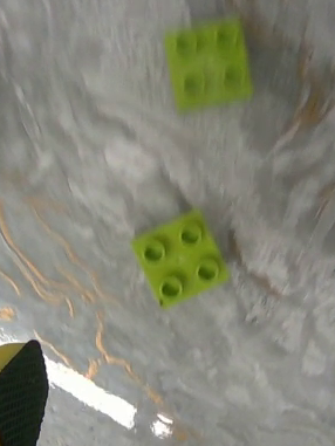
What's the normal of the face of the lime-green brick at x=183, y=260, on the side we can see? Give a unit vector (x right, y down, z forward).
x=-0.05, y=0.05, z=-1.00

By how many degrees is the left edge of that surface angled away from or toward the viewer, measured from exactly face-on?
away by 1 degree

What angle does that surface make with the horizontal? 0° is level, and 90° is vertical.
5 degrees

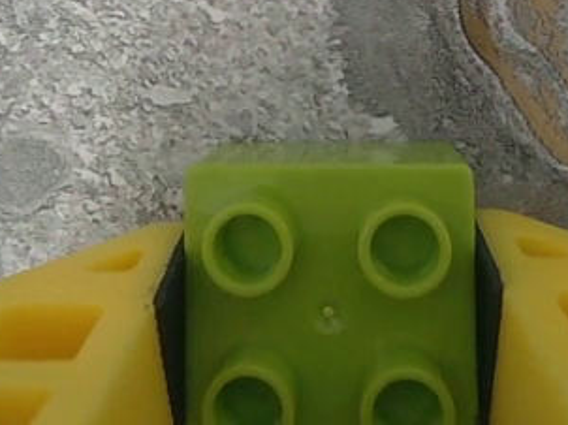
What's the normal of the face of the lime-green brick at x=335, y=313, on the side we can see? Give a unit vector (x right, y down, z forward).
x=-0.09, y=0.18, z=-0.98

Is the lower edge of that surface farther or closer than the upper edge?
farther

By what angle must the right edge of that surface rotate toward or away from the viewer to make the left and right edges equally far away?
turn it away from the viewer by 1 degree

